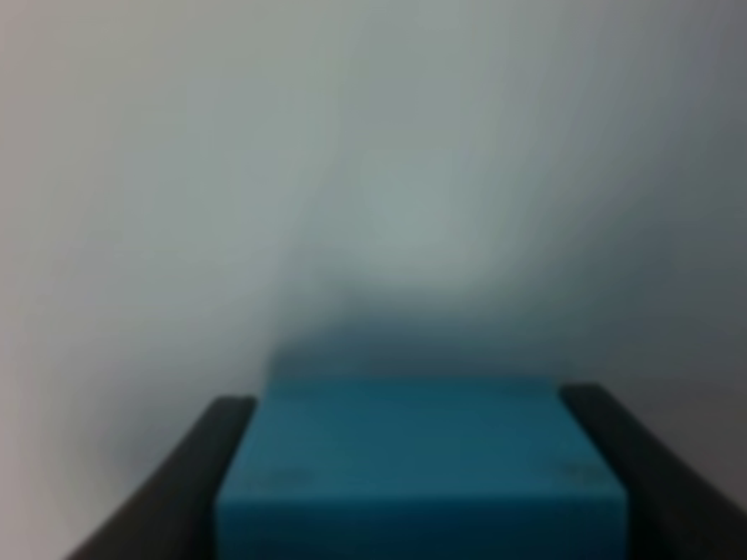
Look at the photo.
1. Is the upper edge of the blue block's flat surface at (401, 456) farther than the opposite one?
yes
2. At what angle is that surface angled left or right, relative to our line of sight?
1° right
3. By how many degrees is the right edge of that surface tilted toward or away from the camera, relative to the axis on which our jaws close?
0°
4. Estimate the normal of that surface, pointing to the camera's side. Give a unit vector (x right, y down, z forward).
x=0.00, y=-0.97, z=-0.24
